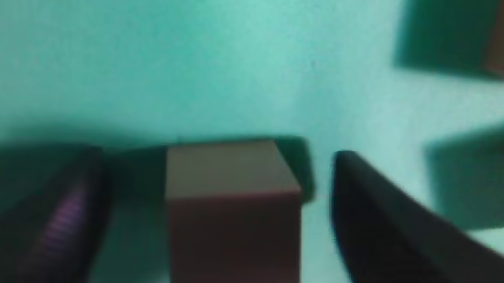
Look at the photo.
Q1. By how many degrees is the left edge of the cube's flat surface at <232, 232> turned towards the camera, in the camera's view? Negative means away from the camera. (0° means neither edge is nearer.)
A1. 8

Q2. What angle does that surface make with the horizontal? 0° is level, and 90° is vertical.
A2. 2 degrees.

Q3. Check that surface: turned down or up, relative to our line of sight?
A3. Down.

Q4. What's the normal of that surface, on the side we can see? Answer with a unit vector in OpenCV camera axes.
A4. [0.16, 0.36, -0.92]

